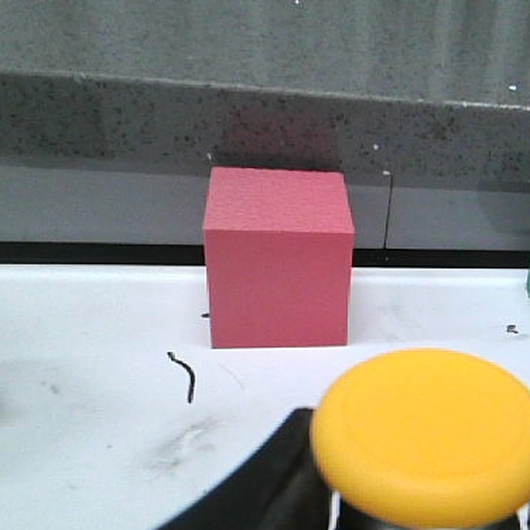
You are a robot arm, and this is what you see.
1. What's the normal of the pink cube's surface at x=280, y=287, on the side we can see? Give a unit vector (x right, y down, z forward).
(-0.02, 0.52, -0.85)
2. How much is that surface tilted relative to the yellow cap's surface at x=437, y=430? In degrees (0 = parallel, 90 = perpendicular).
86°
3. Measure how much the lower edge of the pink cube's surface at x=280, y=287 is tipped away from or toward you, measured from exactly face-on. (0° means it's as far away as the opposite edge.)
33° away from me
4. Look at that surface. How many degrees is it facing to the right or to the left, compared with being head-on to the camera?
0°
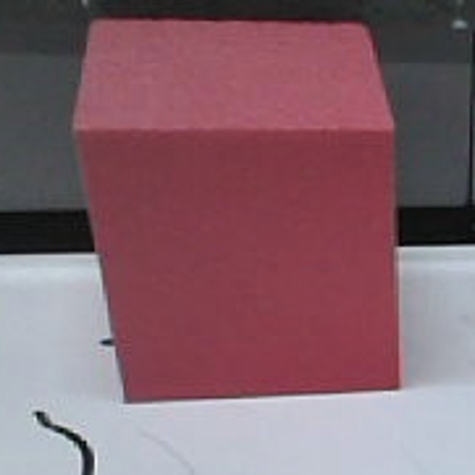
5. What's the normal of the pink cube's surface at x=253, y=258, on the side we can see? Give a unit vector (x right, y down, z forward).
(0.00, 0.46, -0.89)
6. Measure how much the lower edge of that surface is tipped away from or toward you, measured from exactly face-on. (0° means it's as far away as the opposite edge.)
28° away from me
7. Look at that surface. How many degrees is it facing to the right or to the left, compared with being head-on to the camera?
1° to the right
